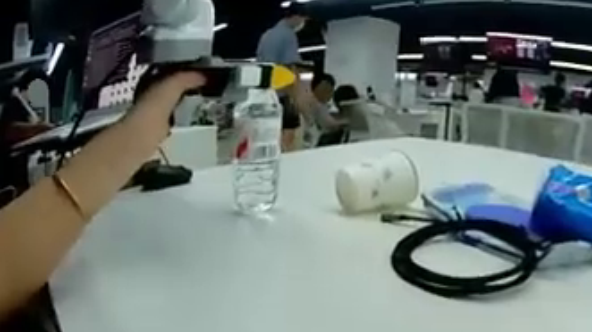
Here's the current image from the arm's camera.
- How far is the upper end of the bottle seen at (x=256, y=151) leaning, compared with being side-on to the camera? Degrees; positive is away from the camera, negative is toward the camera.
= -11
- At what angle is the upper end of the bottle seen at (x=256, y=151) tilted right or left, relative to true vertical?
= right by 3 deg
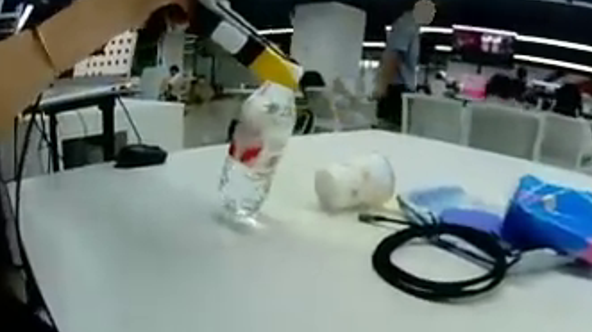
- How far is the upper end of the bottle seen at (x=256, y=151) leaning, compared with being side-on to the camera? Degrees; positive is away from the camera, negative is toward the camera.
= -18
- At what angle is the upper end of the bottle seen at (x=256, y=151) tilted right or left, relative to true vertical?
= right by 17 deg
